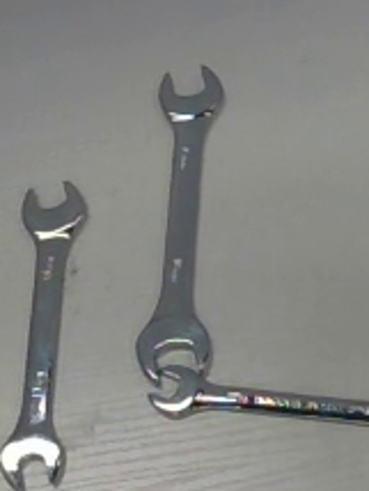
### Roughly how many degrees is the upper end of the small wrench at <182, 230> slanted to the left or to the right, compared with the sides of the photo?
to the right by 4 degrees

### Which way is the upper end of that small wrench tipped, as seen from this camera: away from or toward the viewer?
away from the viewer

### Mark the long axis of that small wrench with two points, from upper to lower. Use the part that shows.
<194, 66> and <170, 383>

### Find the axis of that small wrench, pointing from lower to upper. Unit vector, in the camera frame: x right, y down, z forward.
(0.07, -0.88, 0.47)

